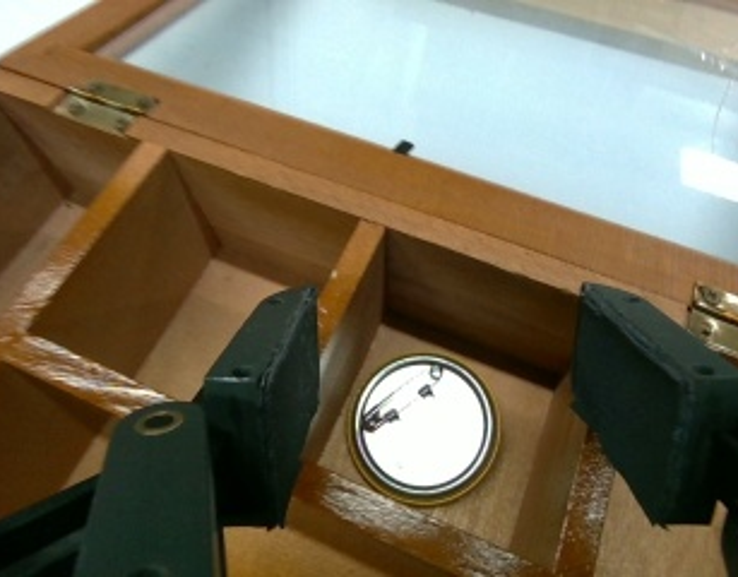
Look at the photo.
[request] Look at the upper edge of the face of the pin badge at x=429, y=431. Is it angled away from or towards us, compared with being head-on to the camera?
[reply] Away.
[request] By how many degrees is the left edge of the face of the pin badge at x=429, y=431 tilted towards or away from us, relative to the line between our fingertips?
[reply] Away by 2 deg.
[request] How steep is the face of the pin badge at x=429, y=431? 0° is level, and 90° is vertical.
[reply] 1 deg.
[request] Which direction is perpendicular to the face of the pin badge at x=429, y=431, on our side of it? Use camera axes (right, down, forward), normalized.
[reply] x=-0.08, y=-0.46, z=-0.88
